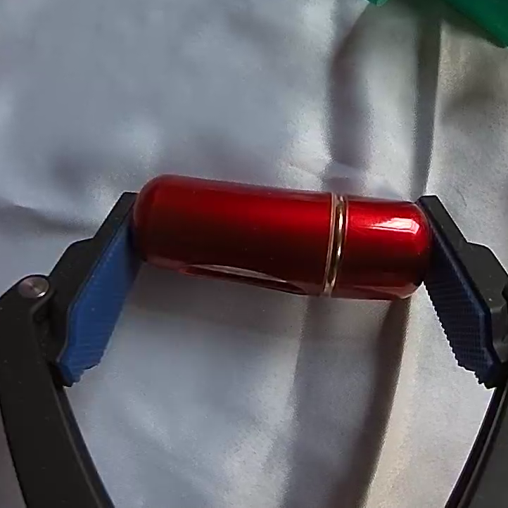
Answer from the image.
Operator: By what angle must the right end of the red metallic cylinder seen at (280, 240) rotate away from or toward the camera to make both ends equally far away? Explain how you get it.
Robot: Ends: right (428, 254); left (132, 214)
Axis, left to right (right, down, forward): (0.99, 0.15, -0.07)
Result: Turn it 1 degree away from the camera.
